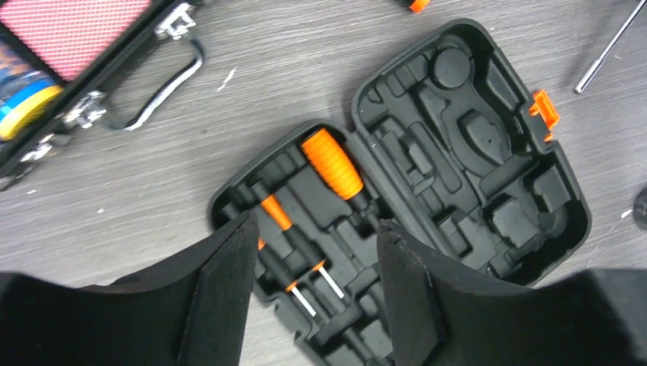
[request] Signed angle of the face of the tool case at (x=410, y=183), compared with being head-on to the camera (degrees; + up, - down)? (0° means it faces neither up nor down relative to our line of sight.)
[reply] -5
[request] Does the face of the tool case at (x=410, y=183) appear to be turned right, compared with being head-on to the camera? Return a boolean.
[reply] True
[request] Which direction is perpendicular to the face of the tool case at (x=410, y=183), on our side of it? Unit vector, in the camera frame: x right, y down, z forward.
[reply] (0.15, 0.09, -0.98)
